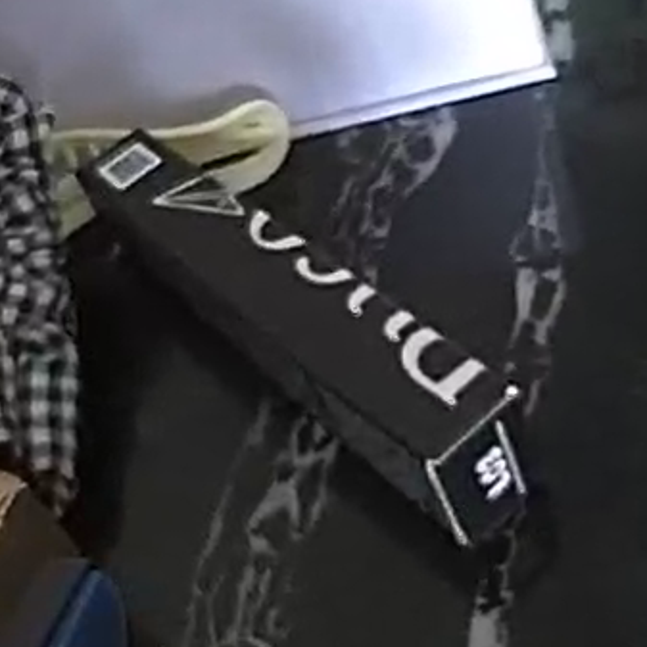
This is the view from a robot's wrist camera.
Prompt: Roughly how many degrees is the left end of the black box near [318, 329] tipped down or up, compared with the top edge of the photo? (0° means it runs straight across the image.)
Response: Up by 39 deg

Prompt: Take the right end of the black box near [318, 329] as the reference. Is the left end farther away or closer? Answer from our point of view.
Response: Farther away

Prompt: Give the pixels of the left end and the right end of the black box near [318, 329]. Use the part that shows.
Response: [100, 148] and [539, 506]

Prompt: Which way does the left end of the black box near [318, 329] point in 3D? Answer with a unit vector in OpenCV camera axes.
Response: (-0.59, -0.48, 0.65)

